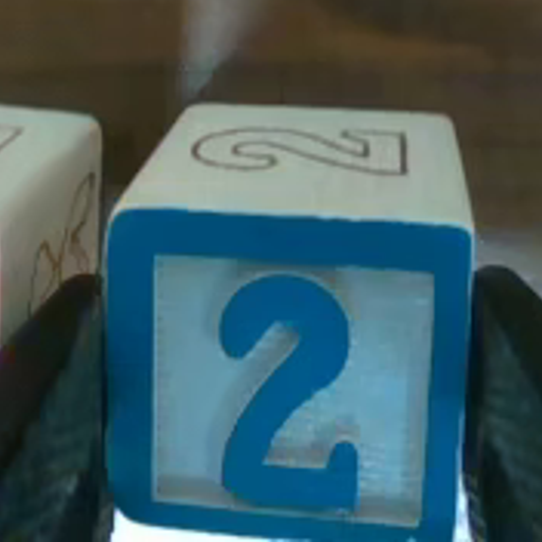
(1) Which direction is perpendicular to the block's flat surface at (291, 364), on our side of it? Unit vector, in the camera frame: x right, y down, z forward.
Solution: [-0.09, 0.35, -0.93]
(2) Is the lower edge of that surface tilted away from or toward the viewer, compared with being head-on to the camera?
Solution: away
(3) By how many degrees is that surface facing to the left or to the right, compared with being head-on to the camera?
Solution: left by 5 degrees
